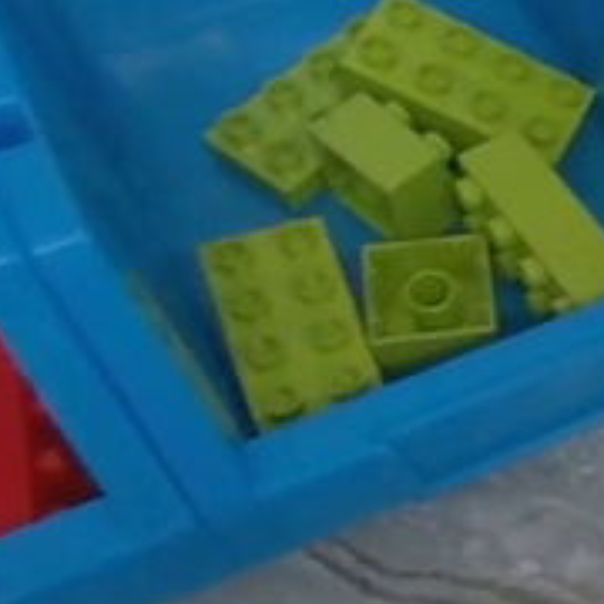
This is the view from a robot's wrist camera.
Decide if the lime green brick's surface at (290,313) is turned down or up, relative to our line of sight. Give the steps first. Normal (right, down, forward): x=-0.23, y=-0.54, z=-0.81
Result: Up.
